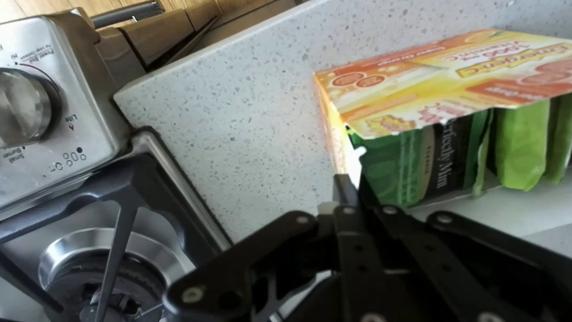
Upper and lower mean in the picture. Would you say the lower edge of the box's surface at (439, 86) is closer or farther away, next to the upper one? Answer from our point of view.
Closer
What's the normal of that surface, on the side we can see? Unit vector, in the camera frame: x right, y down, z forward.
[-0.24, -0.86, -0.45]
